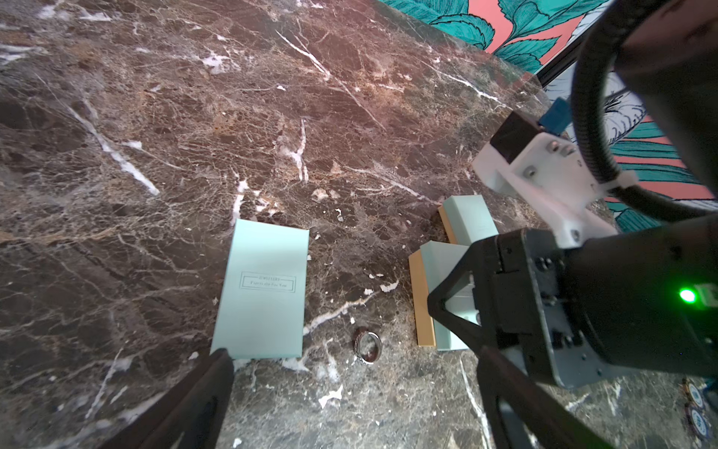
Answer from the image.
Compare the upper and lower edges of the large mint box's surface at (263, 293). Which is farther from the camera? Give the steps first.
Normal (right, down, forward): [0.43, -0.38, -0.82]
Result: upper
